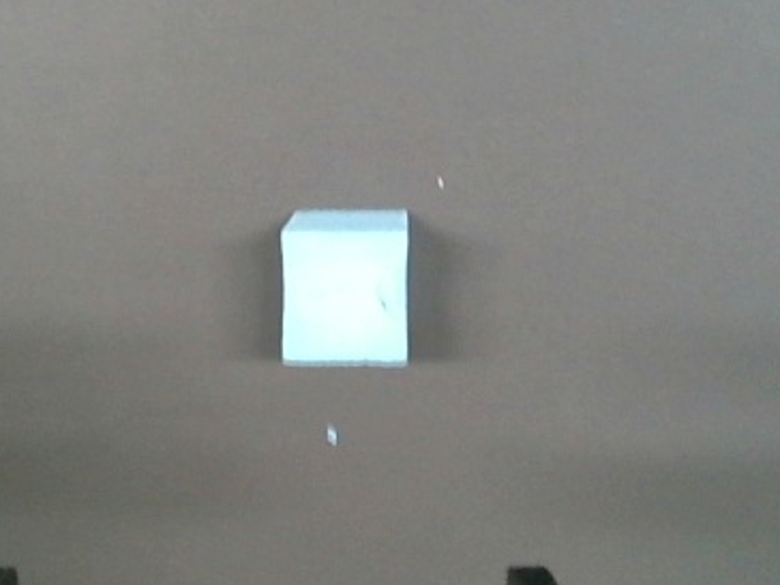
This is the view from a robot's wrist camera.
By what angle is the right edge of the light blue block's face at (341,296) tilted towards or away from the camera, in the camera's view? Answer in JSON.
{"direction": "towards", "degrees": 4}
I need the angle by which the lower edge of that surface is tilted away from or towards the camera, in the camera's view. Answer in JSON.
{"direction": "away", "degrees": 13}
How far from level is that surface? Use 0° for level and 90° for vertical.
2°.
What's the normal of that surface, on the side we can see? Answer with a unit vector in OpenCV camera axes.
x=-0.01, y=0.23, z=-0.97
